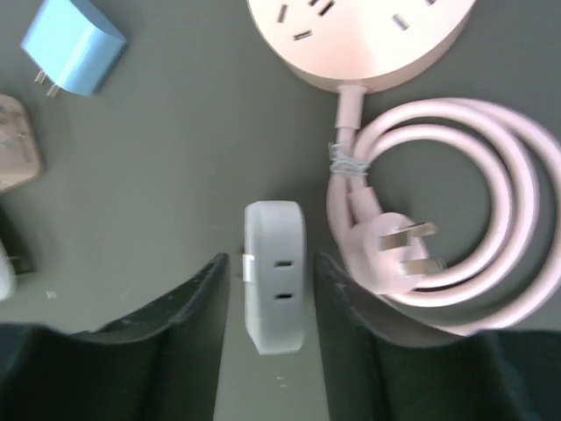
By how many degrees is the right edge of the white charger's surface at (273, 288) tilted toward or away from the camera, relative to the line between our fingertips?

13 degrees away.

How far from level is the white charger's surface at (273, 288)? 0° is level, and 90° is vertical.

31 degrees.

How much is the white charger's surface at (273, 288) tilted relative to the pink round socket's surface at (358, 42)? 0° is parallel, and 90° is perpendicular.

31 degrees.

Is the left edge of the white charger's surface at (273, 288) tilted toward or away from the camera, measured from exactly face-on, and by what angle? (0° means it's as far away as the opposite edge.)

13 degrees toward.

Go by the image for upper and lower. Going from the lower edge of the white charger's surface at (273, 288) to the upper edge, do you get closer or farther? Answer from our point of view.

Closer.

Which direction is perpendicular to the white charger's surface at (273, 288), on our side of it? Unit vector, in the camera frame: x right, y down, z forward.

x=0.24, y=0.10, z=-0.97

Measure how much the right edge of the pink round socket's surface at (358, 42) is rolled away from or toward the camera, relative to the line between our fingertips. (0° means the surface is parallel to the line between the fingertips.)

18 degrees toward.

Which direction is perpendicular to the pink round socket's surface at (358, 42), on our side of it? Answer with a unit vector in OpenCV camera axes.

x=-0.29, y=0.15, z=-0.94

